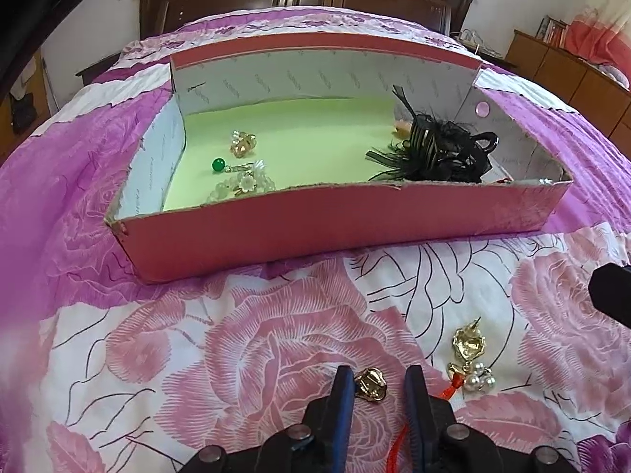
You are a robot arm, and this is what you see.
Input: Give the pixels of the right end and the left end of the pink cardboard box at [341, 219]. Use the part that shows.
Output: [573, 212] and [116, 265]
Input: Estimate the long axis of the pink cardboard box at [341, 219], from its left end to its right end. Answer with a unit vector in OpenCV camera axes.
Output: x=0.98, y=-0.13, z=0.13
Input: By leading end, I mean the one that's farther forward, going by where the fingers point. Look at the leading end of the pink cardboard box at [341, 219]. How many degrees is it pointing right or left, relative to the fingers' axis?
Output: right by 71 degrees
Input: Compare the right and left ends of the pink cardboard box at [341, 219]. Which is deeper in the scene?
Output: right
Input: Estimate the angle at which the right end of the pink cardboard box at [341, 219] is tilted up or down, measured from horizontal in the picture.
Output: up by 7 degrees
